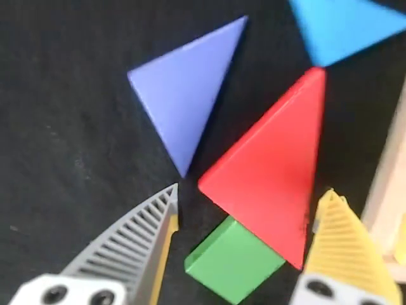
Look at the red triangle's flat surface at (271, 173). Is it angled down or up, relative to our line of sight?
Down.
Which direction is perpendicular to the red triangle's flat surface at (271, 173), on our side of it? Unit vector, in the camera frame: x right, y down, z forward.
[0.05, 0.40, -0.92]
